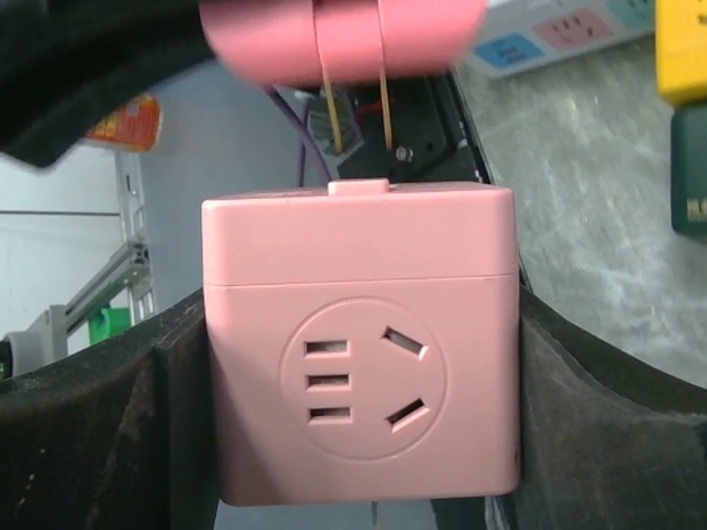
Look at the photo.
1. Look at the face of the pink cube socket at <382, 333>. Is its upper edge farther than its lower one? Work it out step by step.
Normal (right, down, forward): (-0.07, 0.18, -0.98)
Result: No
